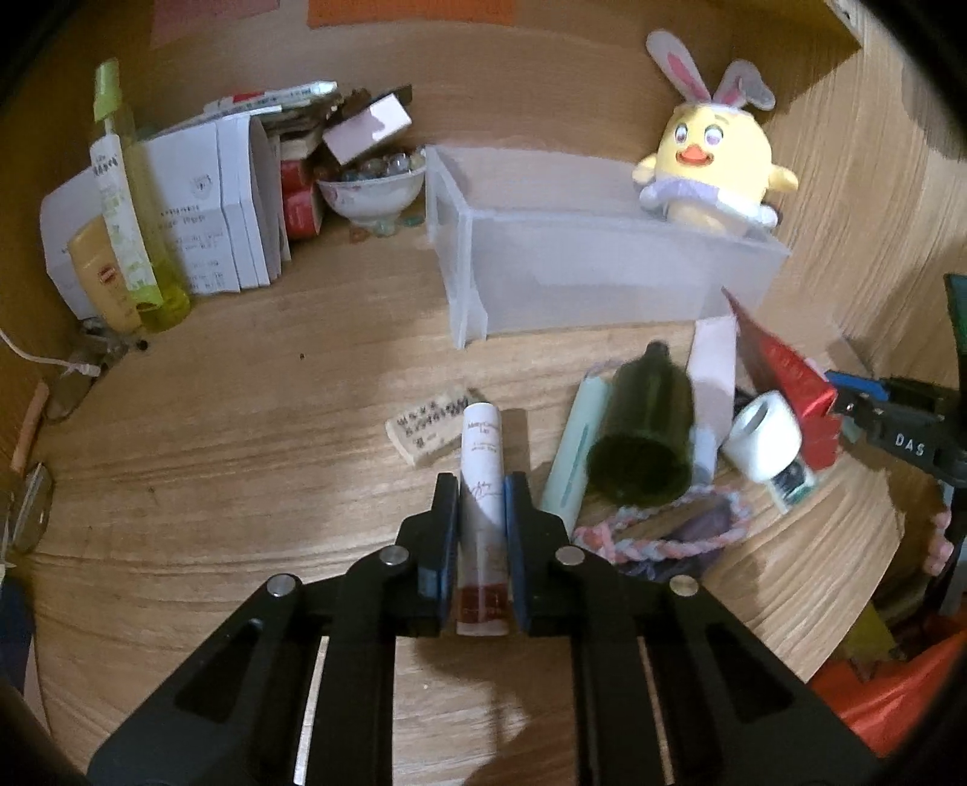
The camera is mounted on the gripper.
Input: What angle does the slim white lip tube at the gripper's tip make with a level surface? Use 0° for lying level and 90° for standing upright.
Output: 0°
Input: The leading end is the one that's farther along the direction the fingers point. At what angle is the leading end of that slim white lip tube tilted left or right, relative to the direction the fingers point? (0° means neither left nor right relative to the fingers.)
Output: 1° left
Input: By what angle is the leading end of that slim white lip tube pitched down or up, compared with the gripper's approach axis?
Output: 33° up
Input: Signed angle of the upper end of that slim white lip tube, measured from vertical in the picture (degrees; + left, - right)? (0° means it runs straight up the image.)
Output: 1
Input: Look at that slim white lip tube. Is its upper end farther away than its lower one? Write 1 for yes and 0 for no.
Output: 1
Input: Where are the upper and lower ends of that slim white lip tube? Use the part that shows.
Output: 479,402 and 486,635
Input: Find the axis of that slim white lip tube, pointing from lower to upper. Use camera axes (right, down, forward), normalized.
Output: x=-0.02, y=-0.75, z=0.66
